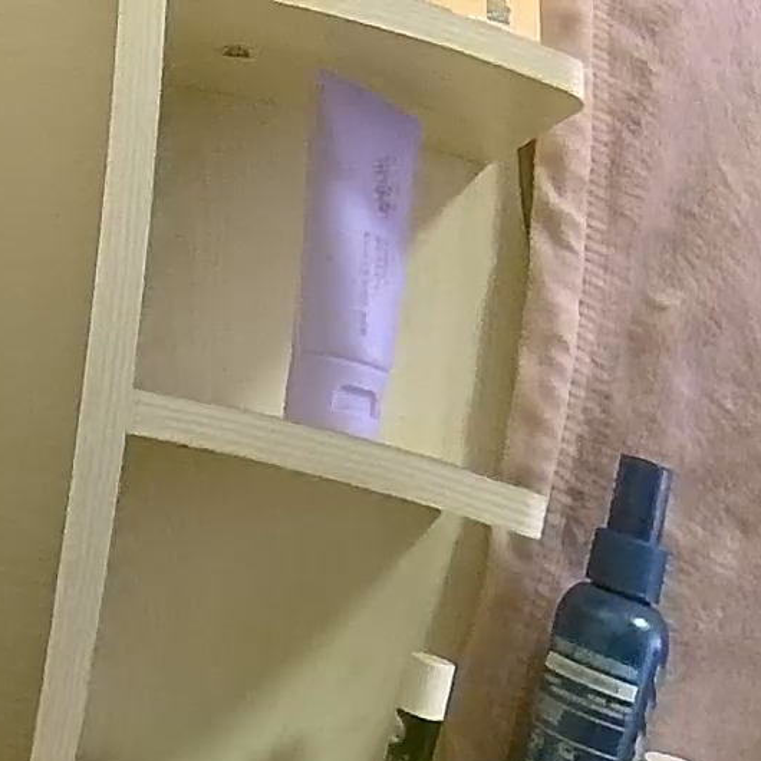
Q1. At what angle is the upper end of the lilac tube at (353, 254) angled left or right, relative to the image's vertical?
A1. 6° right

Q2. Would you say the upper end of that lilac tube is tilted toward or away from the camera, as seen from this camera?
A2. away from the camera

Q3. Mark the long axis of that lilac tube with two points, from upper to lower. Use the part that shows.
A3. (366, 80) and (331, 429)

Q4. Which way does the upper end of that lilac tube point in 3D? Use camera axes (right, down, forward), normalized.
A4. x=0.19, y=-0.97, z=0.15

